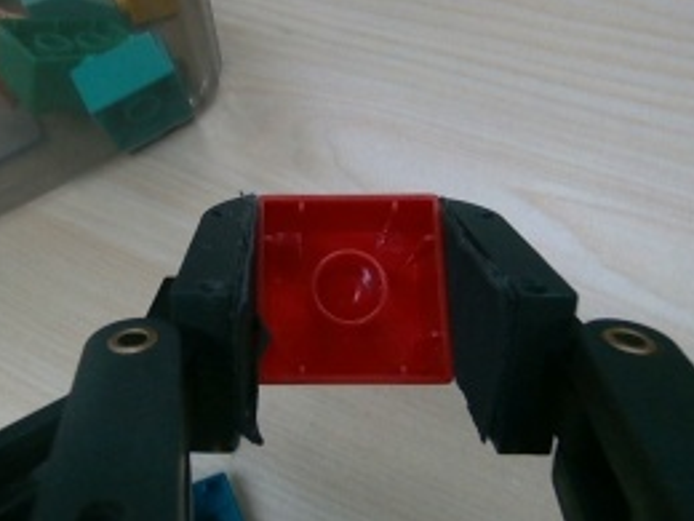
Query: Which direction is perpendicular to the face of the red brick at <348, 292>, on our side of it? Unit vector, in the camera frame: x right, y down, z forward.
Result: (0.02, -0.32, -0.95)
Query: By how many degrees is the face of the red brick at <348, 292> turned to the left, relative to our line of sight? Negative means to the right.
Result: -1
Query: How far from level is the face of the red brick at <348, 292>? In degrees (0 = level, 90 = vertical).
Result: 3 deg
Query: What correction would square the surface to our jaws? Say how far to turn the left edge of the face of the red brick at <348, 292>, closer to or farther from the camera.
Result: Turn it closer to the camera by 4 deg
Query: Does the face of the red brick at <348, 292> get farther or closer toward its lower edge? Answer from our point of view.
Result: Closer
